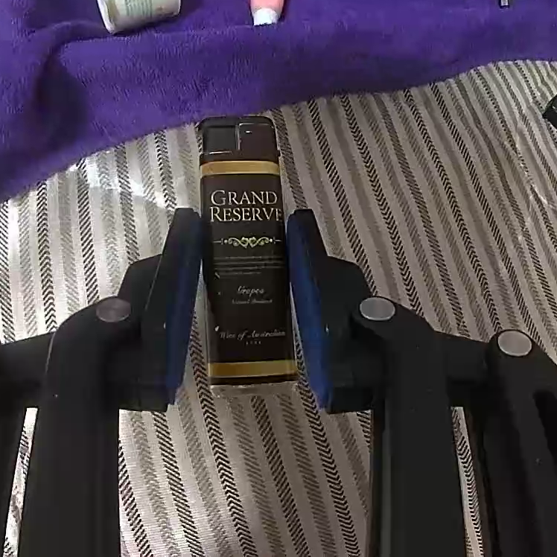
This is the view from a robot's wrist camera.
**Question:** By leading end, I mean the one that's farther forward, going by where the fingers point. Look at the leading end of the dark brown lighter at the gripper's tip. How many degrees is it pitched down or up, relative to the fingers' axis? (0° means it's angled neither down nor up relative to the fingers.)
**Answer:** up by 45 degrees

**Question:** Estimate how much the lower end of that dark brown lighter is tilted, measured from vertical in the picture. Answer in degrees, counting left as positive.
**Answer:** -4

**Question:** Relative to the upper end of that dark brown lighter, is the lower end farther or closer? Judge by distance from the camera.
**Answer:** closer

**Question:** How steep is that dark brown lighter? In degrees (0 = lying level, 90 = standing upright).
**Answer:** 3 degrees

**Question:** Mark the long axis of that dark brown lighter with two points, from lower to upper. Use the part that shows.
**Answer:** x=255, y=386 and x=236, y=116

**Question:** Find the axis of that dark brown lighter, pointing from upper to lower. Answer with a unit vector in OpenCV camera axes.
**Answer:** [0.09, 0.99, -0.13]

